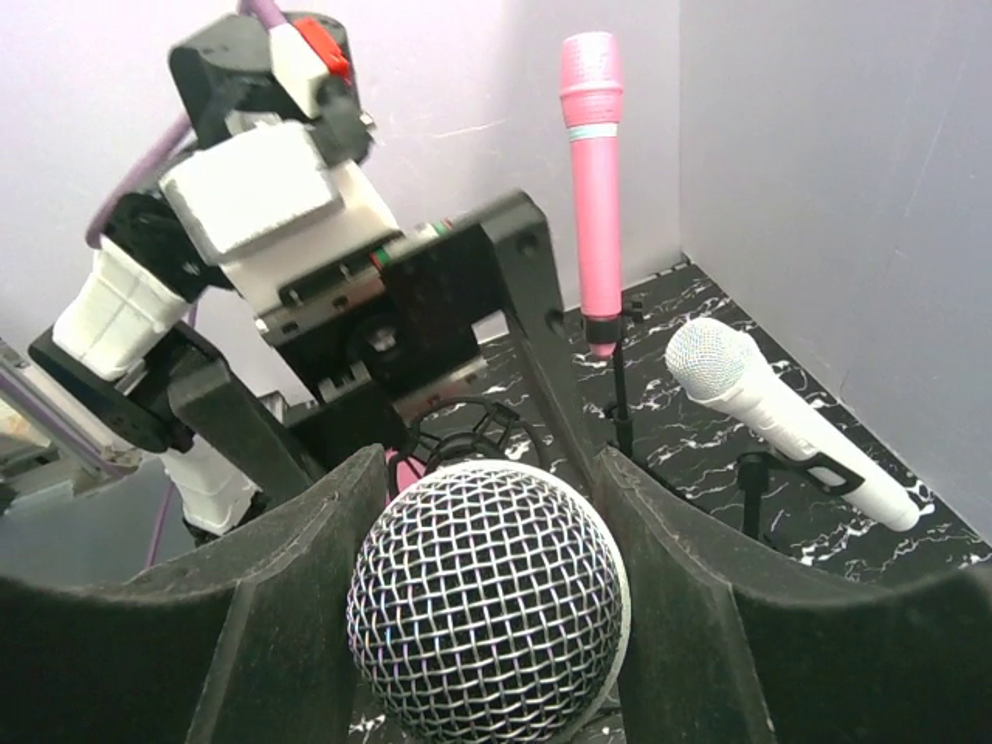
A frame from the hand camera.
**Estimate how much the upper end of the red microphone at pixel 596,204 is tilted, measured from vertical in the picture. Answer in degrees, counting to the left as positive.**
3

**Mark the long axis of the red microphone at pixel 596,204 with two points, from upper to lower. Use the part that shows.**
588,33 and 603,355

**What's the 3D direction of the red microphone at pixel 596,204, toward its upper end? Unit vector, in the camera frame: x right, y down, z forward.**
[-0.10, -0.94, -0.33]

